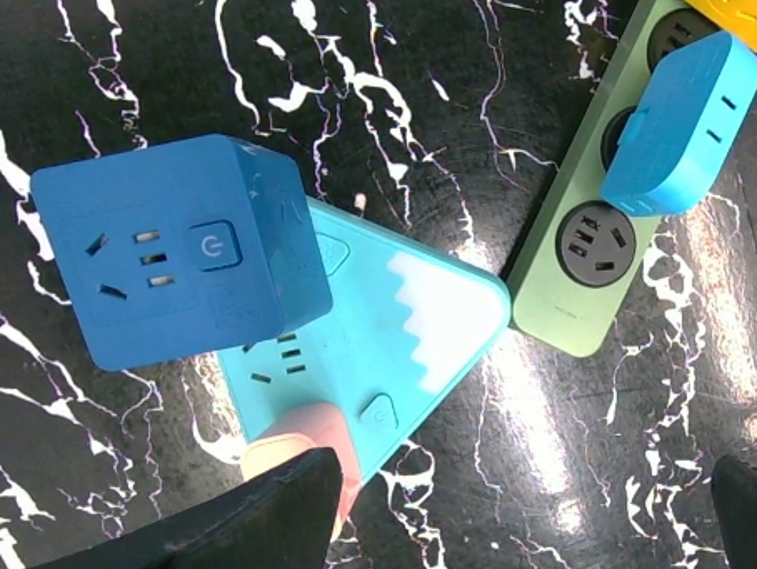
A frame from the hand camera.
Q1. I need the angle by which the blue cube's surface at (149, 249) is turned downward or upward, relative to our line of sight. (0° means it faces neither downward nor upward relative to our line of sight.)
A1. 4° downward

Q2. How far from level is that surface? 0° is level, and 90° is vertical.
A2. 12°

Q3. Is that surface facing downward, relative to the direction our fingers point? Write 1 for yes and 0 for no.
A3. 0

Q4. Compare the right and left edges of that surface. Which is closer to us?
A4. The right edge

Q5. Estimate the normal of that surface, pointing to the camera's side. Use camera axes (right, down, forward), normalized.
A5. (-0.17, 0.09, -0.98)

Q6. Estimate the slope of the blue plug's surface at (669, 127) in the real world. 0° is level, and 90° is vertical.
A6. 82°

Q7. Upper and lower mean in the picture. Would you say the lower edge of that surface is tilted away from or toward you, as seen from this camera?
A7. Toward me

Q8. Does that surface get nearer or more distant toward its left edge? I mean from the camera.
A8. More distant

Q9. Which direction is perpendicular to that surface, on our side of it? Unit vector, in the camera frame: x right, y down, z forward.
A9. (-0.90, -0.41, -0.17)

